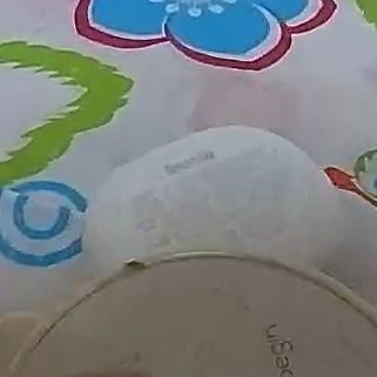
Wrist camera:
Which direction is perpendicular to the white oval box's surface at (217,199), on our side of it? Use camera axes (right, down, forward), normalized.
x=0.01, y=-0.67, z=-0.75
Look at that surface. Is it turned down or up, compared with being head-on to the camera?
up
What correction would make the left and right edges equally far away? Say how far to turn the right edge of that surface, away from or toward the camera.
turn it toward the camera by 3°
